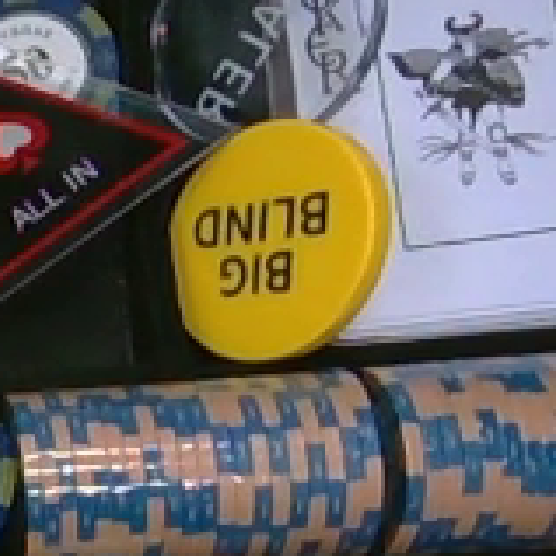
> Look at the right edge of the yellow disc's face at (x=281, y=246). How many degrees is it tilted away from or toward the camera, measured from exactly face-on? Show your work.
Normal (right, down, forward): [-0.56, -0.10, -0.82]
Result: 35 degrees toward
